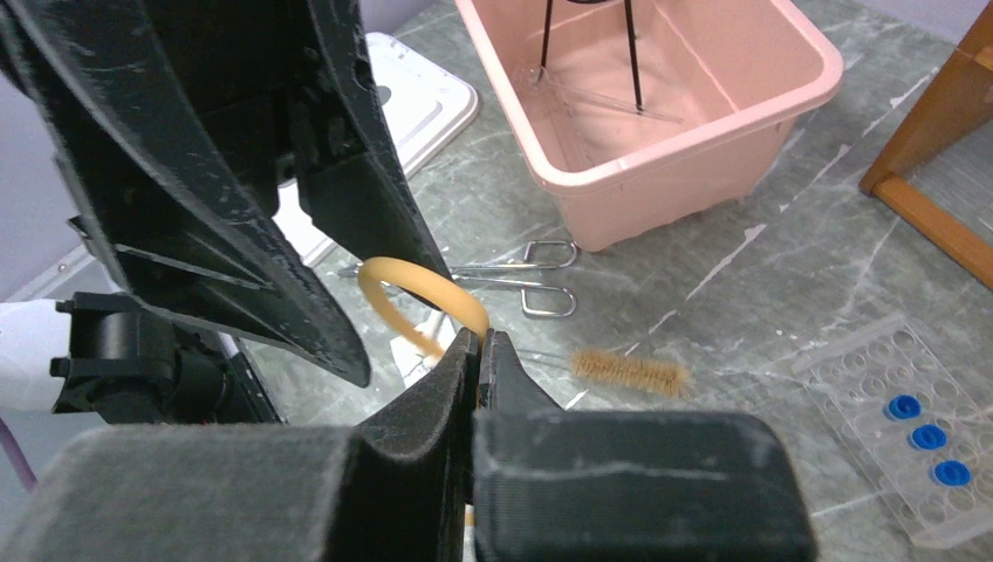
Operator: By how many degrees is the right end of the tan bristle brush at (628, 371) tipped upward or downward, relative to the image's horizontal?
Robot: 11 deg down.
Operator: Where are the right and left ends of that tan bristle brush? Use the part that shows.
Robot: (689, 383) and (571, 360)
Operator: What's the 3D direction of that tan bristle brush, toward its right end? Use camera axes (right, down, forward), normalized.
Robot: [0.94, 0.15, -0.30]
